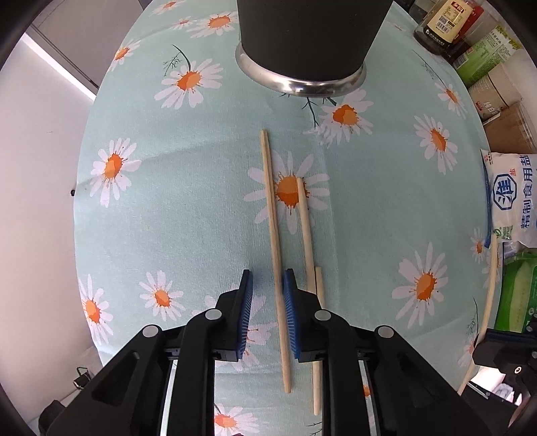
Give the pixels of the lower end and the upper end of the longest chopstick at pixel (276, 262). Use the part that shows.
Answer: (288, 393) and (263, 129)
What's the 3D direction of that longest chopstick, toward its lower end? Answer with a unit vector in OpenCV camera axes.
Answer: (0.09, 0.99, -0.09)
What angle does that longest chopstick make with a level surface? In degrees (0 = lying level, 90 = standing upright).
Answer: 0 degrees
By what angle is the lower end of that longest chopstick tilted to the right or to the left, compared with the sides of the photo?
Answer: 5 degrees to the right
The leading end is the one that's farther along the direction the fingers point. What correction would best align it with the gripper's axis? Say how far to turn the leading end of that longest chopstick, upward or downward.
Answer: Turn it 71 degrees downward
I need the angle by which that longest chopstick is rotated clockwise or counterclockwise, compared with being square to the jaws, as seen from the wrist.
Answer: 6 degrees counterclockwise
